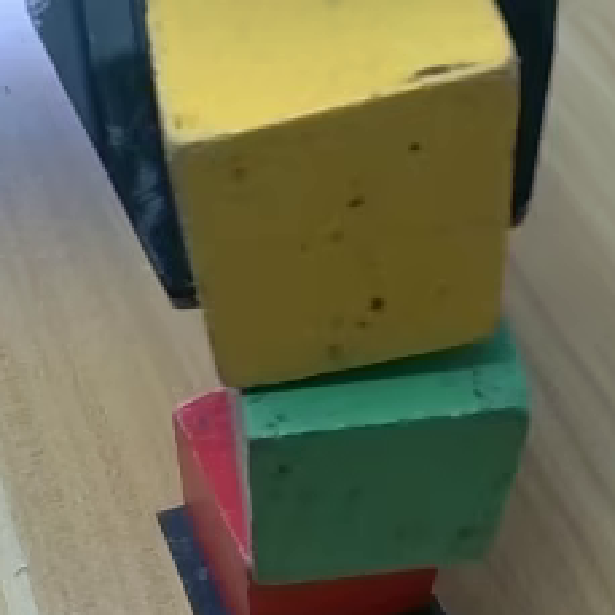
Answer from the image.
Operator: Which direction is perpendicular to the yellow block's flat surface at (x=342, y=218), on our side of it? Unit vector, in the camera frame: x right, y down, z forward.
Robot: (0.14, 0.59, -0.80)
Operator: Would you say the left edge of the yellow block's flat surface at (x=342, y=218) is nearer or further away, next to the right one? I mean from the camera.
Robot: nearer
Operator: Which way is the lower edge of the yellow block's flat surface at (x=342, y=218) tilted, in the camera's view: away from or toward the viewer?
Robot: away
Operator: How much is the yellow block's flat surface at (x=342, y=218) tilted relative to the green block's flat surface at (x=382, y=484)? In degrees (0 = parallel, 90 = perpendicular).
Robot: 5 degrees
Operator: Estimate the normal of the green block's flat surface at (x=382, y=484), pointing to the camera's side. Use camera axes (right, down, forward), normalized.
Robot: (0.13, 0.65, -0.75)
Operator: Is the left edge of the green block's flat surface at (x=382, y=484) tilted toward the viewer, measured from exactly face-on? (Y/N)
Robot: Y
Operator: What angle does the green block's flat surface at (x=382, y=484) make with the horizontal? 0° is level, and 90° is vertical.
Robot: 86 degrees
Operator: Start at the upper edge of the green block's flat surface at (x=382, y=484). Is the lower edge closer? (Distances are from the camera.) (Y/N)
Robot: N
